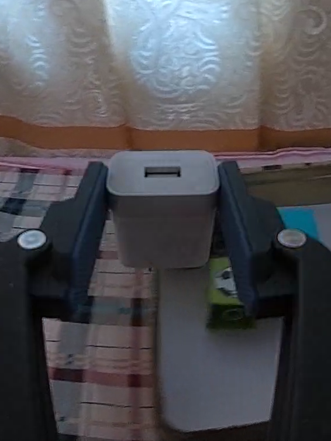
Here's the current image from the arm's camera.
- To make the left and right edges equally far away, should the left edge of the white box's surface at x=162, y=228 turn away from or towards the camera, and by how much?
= turn it towards the camera by 1°
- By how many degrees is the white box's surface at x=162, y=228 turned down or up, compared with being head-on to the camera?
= down by 52°
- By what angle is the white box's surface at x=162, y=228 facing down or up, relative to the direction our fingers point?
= down by 13°
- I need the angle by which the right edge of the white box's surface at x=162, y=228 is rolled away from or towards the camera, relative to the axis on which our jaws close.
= towards by 1°
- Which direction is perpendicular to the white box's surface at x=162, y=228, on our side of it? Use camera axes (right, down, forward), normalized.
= x=-0.01, y=0.78, z=-0.63
